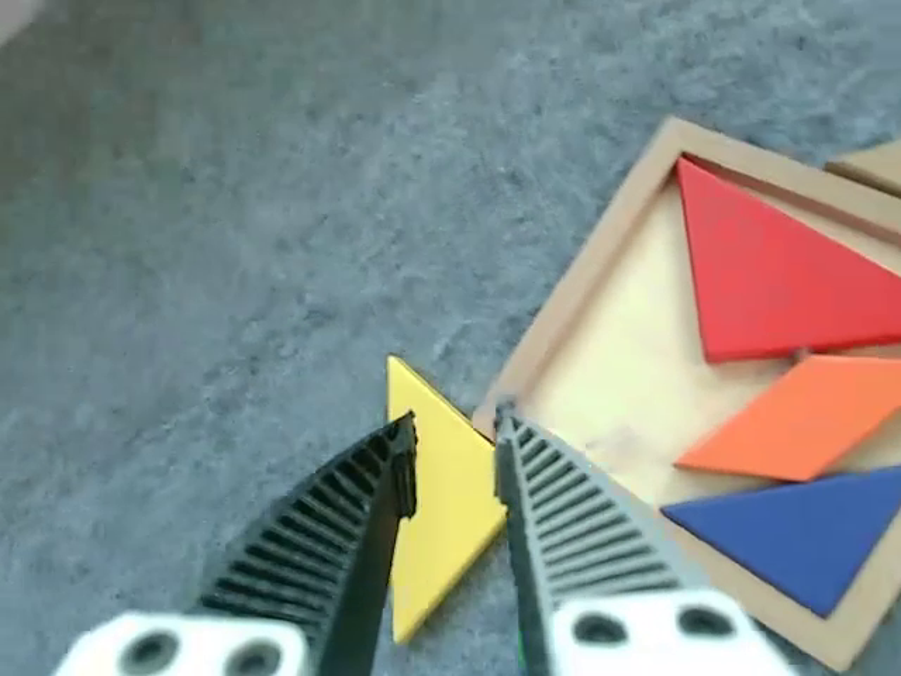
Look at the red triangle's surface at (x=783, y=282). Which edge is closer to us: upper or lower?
Lower.
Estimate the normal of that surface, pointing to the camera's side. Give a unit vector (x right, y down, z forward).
(-0.37, -0.22, -0.90)
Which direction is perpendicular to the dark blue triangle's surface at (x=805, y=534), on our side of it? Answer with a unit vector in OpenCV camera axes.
(-0.36, -0.22, -0.91)
